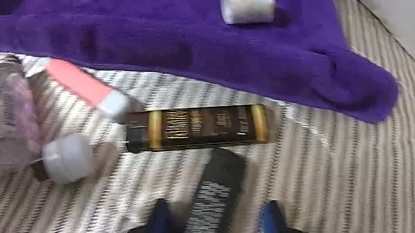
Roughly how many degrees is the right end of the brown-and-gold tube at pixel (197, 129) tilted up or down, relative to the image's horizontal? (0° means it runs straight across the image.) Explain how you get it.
Ends: right (270, 125); left (123, 133)
Result: 3 deg up.

